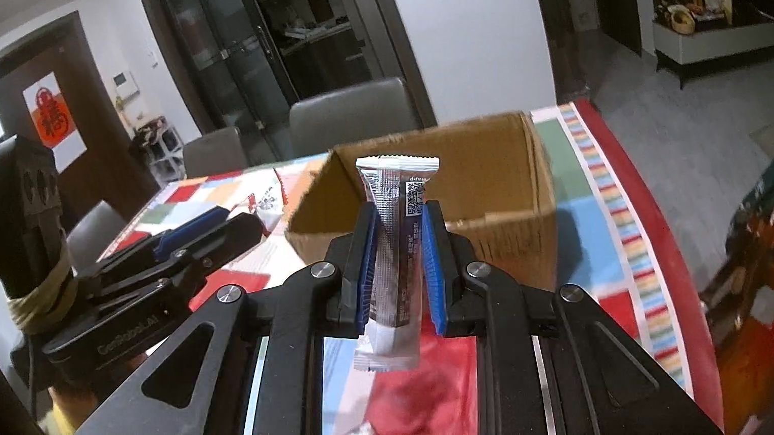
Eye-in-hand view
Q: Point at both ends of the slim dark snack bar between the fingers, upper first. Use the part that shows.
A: (401, 153) and (392, 372)
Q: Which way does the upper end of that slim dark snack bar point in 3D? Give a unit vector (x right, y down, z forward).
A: x=0.05, y=-1.00, z=0.03
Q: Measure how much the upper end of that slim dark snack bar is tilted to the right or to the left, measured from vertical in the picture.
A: To the right by 2°
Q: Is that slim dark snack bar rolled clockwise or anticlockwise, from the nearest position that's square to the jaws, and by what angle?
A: Clockwise by 3°
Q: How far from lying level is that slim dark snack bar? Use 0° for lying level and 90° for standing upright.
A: 40°
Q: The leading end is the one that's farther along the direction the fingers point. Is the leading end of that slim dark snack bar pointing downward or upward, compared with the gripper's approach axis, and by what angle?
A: Upward by 57°
